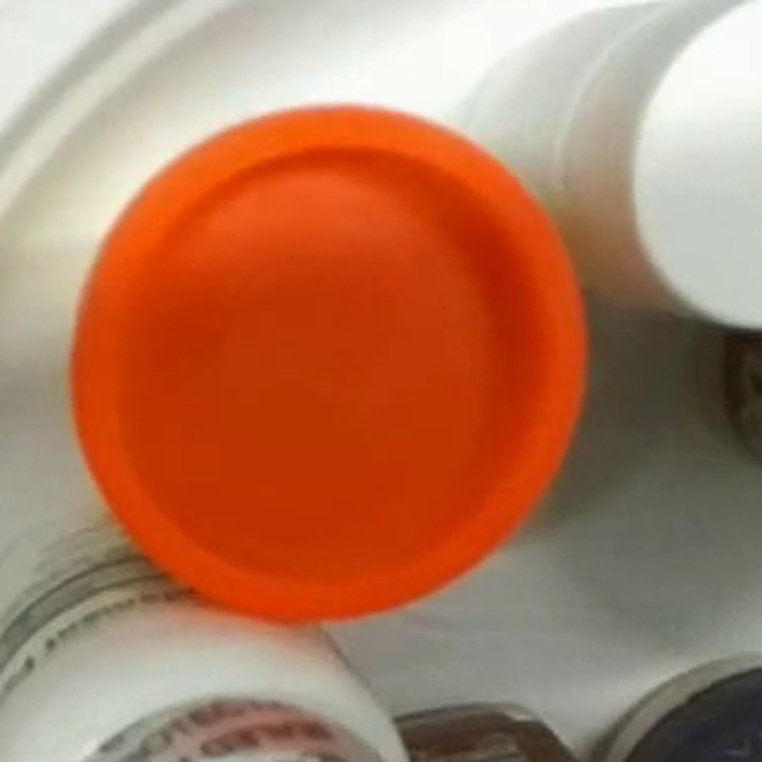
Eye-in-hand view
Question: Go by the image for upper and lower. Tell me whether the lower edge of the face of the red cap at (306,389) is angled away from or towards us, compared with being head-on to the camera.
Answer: Away.

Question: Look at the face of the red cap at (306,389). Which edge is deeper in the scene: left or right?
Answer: Right.

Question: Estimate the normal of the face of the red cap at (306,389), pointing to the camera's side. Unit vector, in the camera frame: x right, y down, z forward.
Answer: x=0.20, y=0.16, z=-0.97

